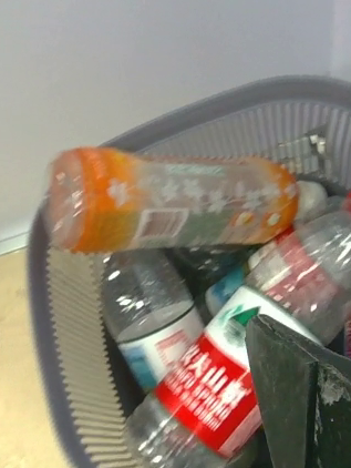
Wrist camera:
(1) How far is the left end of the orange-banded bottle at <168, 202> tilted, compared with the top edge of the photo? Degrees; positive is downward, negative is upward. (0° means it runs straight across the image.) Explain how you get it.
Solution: Ends: left <45, 201>; right <297, 204>
Result: -1
